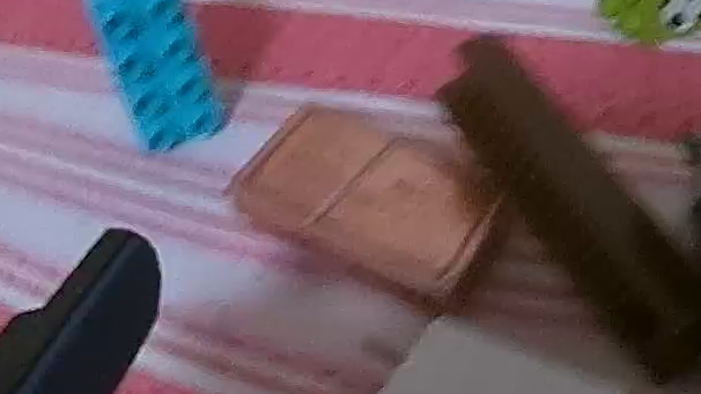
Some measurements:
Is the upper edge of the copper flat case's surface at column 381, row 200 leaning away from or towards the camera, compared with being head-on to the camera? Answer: Away from the camera
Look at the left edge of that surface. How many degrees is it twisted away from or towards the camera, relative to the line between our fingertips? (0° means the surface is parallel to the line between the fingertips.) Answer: 6 degrees away from the camera
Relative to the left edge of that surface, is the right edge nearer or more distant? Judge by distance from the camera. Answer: Nearer
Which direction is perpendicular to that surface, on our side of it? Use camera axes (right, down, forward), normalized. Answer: [-0.19, -0.62, -0.76]
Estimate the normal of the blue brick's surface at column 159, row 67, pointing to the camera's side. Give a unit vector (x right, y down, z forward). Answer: [0.31, 0.63, -0.72]
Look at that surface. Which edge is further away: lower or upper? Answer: The lower edge
